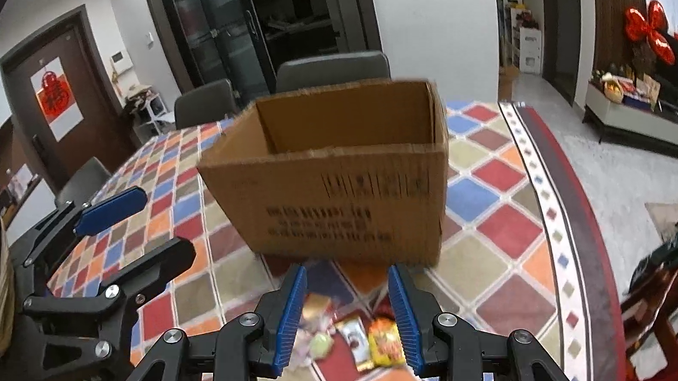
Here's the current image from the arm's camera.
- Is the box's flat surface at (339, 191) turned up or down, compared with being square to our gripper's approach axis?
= Down.
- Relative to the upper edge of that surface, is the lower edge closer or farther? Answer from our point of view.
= Farther.
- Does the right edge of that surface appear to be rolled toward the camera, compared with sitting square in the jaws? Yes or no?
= Yes.
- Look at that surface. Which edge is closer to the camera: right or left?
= Right.
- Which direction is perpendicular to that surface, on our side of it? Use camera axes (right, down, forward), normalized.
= (-0.22, 0.69, -0.69)
